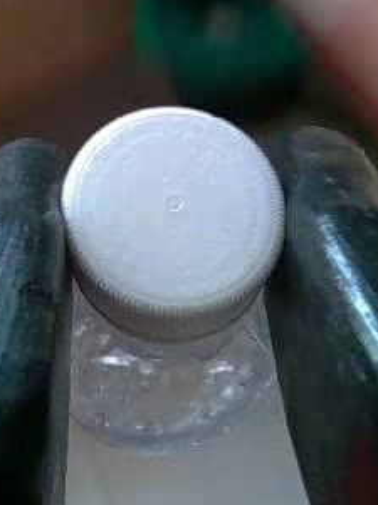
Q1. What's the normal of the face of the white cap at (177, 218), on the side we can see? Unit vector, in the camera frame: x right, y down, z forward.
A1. [0.04, -0.32, -0.95]

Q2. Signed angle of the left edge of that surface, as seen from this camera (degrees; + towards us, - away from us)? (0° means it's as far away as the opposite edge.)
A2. 1

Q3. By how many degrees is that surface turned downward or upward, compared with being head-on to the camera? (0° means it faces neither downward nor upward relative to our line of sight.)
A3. upward by 22 degrees

